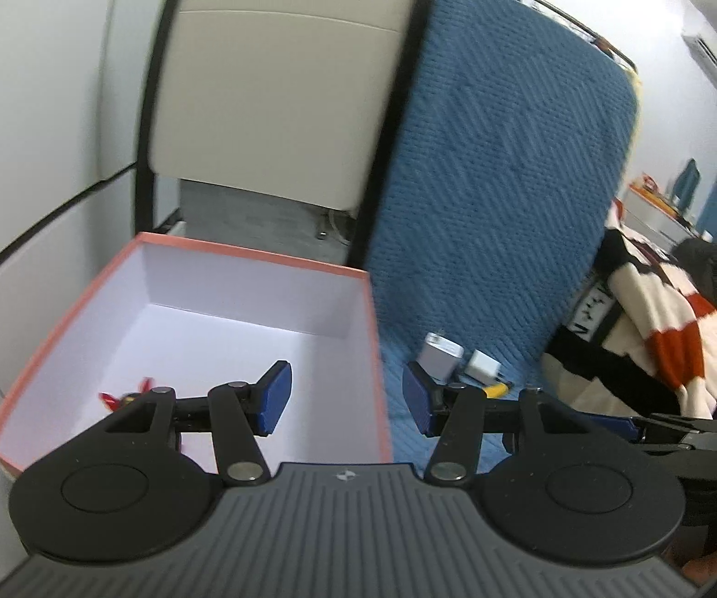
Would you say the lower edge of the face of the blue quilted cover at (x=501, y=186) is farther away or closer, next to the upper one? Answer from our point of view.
farther away
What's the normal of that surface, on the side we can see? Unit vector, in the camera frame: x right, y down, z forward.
x=0.06, y=0.50, z=-0.86
